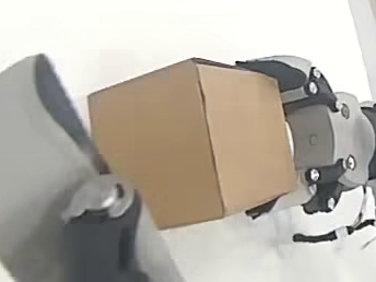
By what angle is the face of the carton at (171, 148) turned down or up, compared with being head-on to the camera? 7° down
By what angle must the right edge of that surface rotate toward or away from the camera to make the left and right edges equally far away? turn it 32° away from the camera
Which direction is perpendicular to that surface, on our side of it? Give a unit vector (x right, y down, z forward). x=-0.51, y=0.10, z=-0.86
